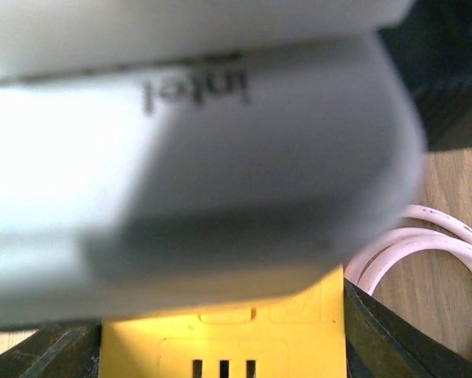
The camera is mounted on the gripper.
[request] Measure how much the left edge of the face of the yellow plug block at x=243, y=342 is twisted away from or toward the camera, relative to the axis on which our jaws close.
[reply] toward by 2 deg
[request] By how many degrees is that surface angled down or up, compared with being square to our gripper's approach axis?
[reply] up by 34 deg
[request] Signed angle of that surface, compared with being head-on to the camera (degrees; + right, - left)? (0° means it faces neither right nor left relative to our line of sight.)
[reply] 6
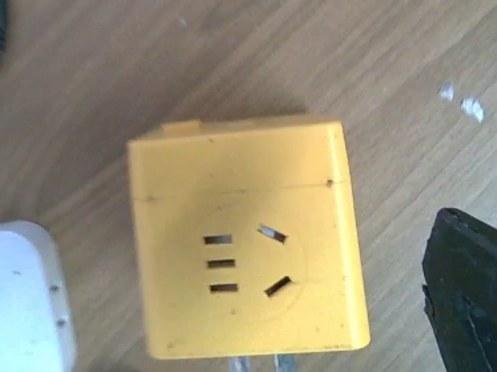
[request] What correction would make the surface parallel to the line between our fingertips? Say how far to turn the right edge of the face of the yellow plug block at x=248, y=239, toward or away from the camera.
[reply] turn it away from the camera by 7 deg
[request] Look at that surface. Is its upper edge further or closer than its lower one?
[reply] closer
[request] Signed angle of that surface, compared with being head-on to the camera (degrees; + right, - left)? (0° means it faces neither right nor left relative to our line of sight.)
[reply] 0
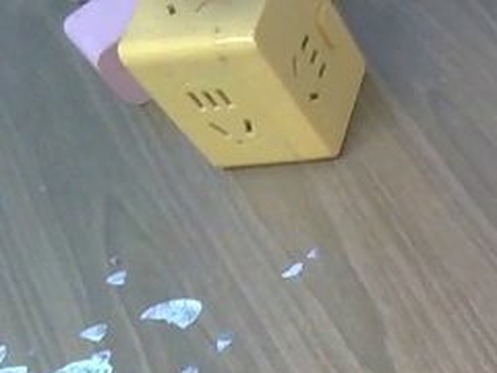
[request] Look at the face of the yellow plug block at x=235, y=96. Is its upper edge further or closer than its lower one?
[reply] closer
